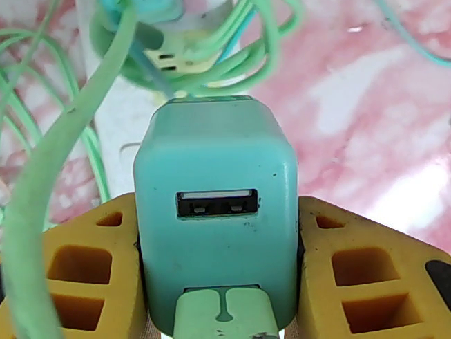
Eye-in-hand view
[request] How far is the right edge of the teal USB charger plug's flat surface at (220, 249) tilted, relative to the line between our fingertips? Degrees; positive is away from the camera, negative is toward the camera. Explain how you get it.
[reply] Normal (right, down, forward): (0.06, 0.30, -0.95)
Line between the fingertips: (1.00, -0.02, 0.06)
Result: 0
